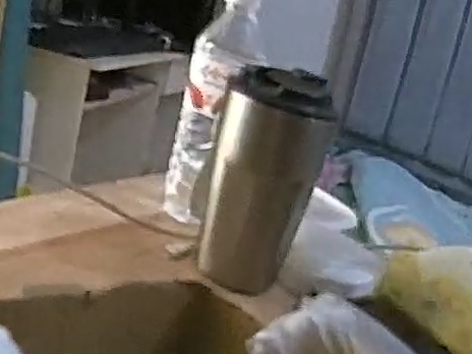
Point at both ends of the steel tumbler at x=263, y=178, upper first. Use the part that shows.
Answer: x=289, y=66 and x=232, y=290
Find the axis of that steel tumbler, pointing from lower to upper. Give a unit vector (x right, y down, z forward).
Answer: [0.24, -0.91, -0.33]
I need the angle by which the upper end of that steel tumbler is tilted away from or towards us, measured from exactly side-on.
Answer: towards us by 19°
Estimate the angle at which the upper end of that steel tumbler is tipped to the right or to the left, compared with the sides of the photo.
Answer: to the right by 14°
